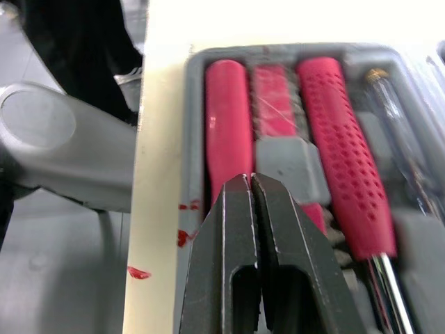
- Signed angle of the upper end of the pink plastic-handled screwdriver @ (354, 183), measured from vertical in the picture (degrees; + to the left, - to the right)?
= 18
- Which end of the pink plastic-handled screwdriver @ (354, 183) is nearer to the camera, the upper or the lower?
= the lower end
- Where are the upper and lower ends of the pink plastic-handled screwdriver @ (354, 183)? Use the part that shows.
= (313, 57) and (401, 333)
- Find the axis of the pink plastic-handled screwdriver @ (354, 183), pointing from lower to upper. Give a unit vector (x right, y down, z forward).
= (-0.08, -0.90, 0.44)
